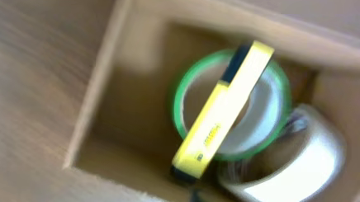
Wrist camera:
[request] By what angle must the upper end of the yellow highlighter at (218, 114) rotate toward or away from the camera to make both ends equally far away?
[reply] Turn it away from the camera by 5°
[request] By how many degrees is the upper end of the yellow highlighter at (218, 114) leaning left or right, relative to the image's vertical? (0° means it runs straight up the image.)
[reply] Right by 31°
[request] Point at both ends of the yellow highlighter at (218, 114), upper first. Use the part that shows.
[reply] (261, 42) and (179, 179)
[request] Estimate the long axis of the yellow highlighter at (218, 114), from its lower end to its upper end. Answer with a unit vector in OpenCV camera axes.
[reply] x=0.46, y=-0.88, z=-0.10
